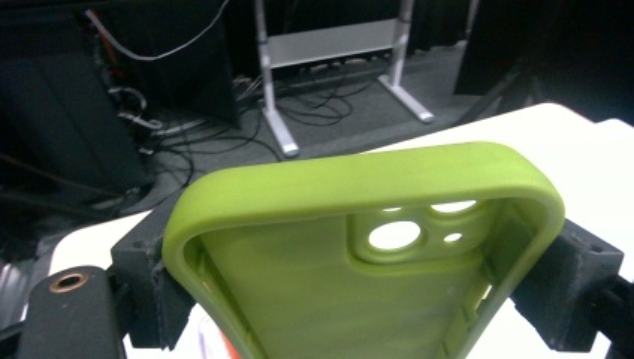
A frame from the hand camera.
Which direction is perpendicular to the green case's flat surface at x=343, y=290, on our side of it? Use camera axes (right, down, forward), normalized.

(0.08, 0.63, -0.77)

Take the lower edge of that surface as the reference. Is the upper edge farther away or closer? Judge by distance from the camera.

Closer

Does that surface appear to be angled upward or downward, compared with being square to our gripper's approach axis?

Downward

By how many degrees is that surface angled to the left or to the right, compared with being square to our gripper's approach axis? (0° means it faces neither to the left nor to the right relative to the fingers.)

To the right by 5°

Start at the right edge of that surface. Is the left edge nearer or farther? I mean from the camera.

Nearer

